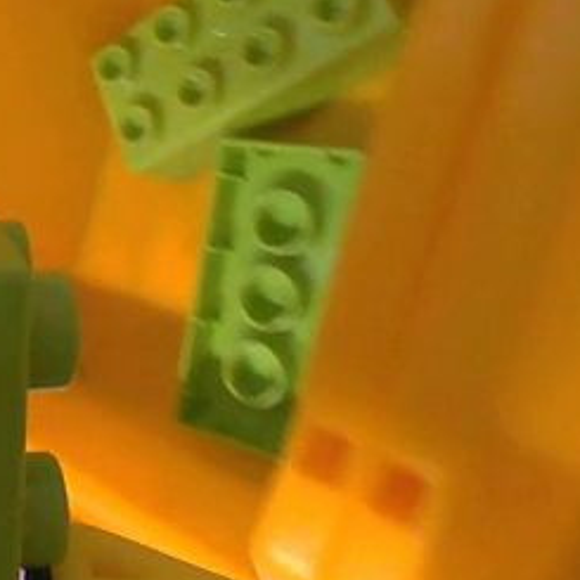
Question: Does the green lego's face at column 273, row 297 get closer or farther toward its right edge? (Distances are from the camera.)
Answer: Closer.

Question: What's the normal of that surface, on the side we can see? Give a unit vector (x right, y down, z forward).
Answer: x=-0.50, y=-0.01, z=-0.87

